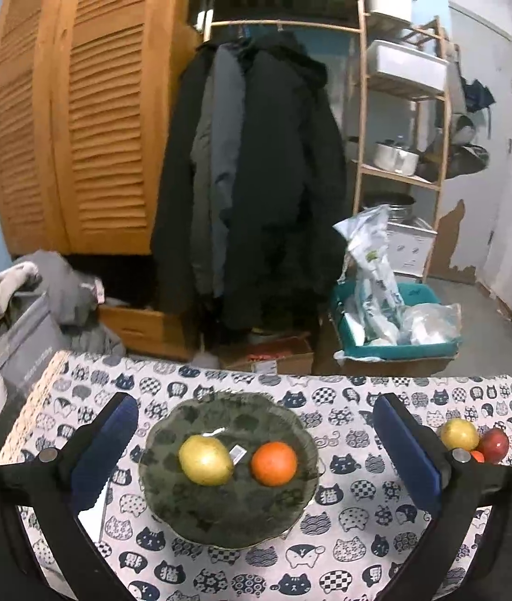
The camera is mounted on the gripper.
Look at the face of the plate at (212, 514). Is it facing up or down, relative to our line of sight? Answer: up
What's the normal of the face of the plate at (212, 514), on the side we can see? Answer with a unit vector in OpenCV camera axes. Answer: (0.00, -0.81, -0.58)
